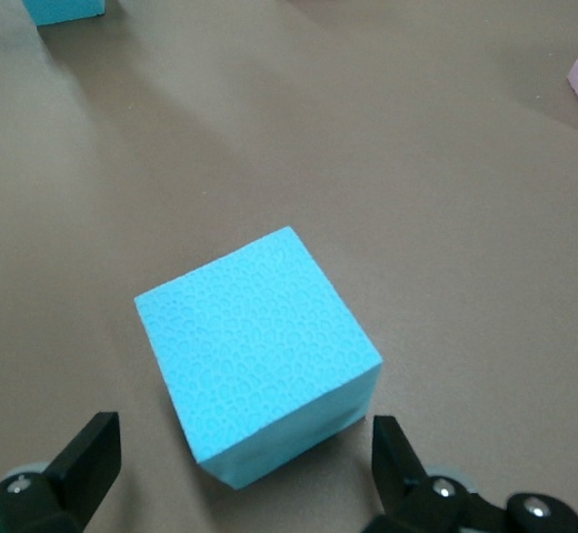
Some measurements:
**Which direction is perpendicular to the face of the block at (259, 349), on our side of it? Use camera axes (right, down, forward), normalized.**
[-0.04, -0.53, -0.85]

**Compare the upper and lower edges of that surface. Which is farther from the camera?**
The upper edge

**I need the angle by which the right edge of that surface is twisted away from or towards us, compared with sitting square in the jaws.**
3° towards us

